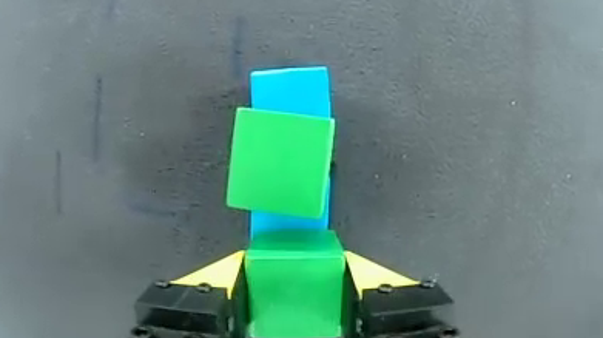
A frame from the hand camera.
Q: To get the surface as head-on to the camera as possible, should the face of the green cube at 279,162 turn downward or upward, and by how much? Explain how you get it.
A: Normal (right, down, forward): x=-0.02, y=0.08, z=-1.00
Result: turn it 4 degrees upward
